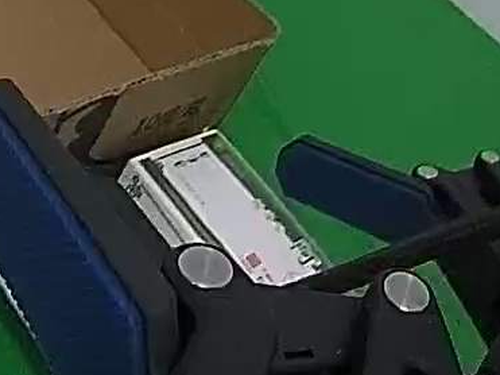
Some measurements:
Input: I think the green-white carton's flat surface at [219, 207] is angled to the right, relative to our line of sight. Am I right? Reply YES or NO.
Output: YES
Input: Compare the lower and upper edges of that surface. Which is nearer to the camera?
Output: the lower edge
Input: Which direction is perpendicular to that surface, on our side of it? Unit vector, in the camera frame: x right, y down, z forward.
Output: (0.46, -0.69, -0.56)
